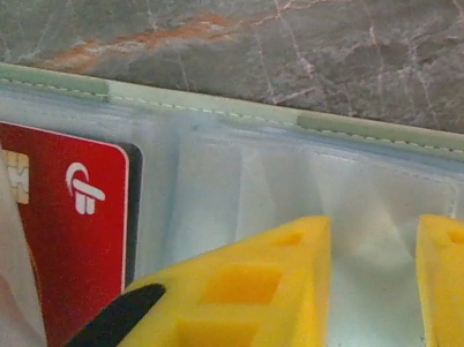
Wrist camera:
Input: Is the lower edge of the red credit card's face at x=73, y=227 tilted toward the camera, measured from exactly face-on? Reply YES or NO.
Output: NO
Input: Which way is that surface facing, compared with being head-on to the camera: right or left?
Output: left
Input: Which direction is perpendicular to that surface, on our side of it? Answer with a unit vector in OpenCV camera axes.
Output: x=-0.52, y=0.32, z=-0.79
